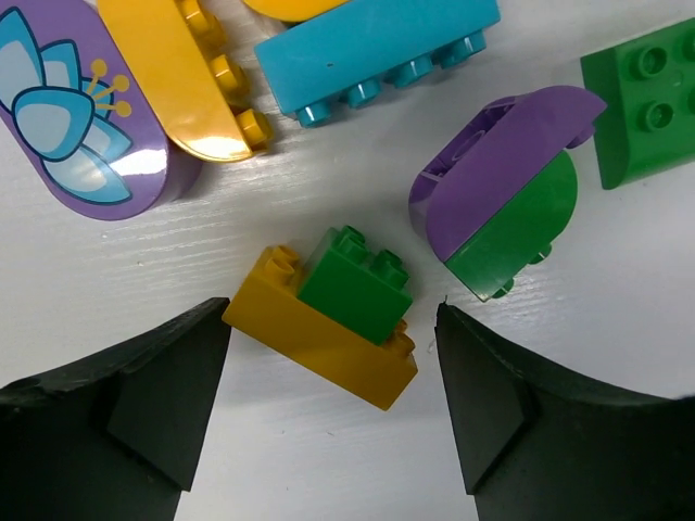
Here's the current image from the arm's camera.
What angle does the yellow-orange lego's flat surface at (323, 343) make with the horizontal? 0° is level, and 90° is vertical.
1 degree
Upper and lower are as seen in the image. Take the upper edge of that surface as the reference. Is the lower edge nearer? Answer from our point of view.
No
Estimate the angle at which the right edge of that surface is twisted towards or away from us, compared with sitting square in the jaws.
Away by 2 degrees
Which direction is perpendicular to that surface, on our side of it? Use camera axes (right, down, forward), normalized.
x=0.02, y=0.29, z=-0.96
